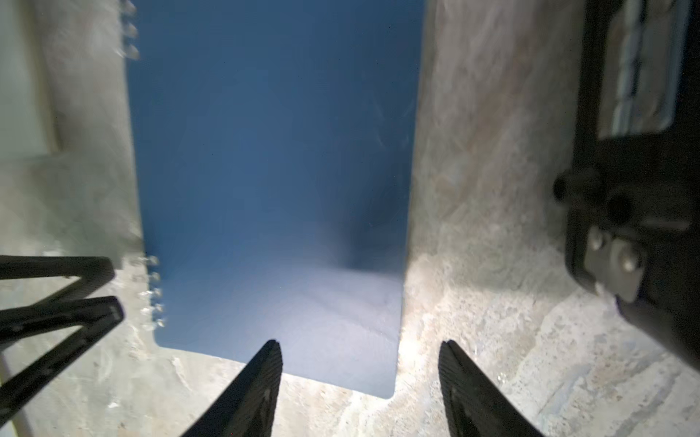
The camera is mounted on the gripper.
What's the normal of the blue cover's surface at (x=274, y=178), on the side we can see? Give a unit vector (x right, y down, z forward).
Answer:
x=-0.22, y=0.19, z=-0.96
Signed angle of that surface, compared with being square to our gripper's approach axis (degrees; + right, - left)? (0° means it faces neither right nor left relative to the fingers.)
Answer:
-12
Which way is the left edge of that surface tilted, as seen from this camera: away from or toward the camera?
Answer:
Away from the camera.
